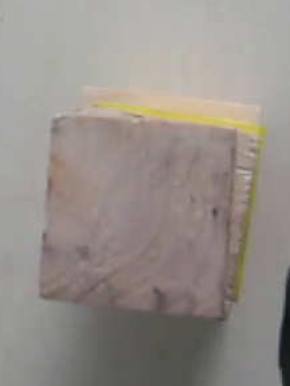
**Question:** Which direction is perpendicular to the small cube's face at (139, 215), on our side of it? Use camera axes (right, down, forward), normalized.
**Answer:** (-0.11, 0.00, -0.99)

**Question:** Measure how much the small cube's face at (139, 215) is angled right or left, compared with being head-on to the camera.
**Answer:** Left by 7 degrees

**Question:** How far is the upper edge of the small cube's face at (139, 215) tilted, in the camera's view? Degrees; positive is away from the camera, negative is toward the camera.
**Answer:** -2

